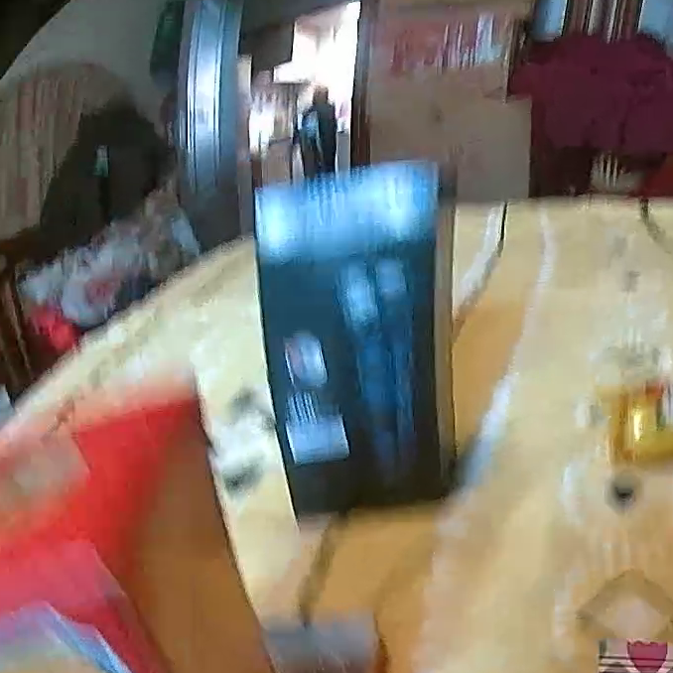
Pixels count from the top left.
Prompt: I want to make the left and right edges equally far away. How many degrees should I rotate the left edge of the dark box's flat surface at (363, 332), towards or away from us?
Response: turn it towards us by 6 degrees

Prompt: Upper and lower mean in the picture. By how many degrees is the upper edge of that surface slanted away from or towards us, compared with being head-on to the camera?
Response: towards by 12 degrees

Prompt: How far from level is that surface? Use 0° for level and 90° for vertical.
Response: 82 degrees

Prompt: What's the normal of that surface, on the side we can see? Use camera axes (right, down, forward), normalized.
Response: (-0.14, 0.22, -0.97)

